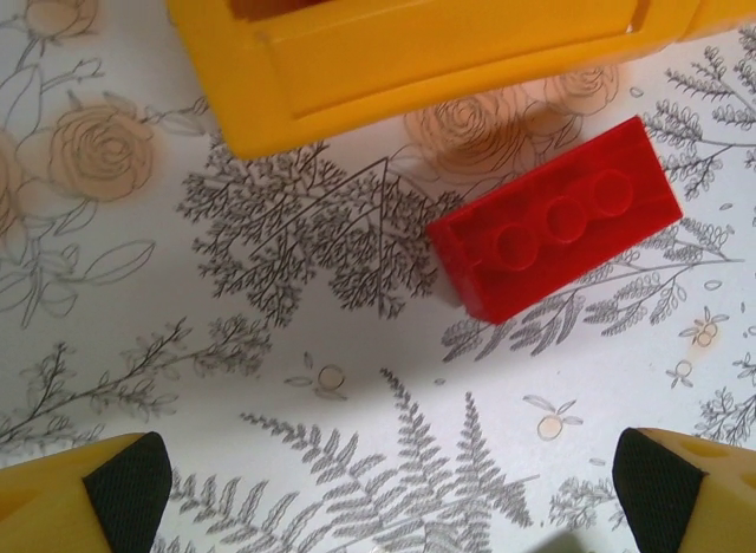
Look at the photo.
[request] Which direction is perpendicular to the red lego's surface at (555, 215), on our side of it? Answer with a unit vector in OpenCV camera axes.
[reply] (0.14, -0.02, -0.99)
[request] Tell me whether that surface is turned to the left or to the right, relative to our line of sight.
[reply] To the right.
